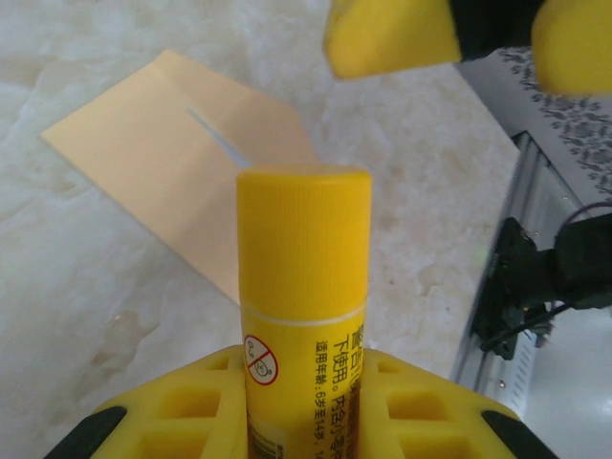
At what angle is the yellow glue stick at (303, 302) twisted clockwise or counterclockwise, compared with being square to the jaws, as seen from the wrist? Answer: counterclockwise by 1°
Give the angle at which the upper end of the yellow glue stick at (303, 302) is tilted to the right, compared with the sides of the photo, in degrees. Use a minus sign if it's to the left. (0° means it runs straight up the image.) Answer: -1
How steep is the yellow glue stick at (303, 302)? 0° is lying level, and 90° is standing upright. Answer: 27°
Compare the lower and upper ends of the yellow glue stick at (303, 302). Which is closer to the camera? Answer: the upper end
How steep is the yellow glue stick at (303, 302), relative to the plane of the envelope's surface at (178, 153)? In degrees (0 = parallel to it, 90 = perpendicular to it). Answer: 27°
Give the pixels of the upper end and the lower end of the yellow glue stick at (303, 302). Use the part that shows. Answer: (302, 165) and (305, 458)
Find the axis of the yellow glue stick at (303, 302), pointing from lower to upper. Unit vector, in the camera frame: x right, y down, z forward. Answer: (-0.01, -0.97, -0.24)
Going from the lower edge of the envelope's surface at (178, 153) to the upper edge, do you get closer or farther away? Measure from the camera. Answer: farther away
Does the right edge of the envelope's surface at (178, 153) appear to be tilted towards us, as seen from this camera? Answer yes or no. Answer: no
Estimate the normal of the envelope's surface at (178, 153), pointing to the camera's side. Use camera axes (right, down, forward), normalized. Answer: (0.53, -0.28, -0.80)
